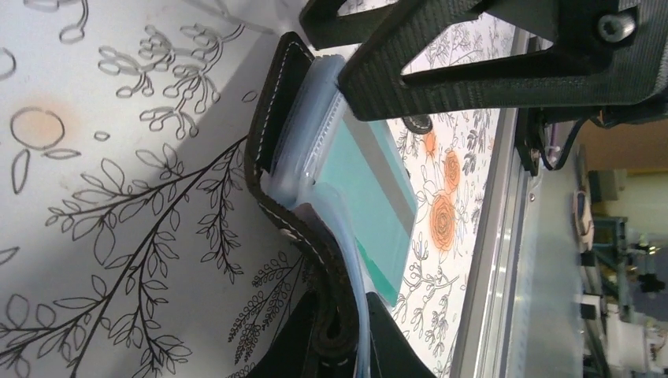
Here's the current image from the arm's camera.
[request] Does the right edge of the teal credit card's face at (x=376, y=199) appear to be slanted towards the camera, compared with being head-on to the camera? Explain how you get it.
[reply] Normal (right, down, forward): [0.86, -0.07, -0.51]
Result: nope
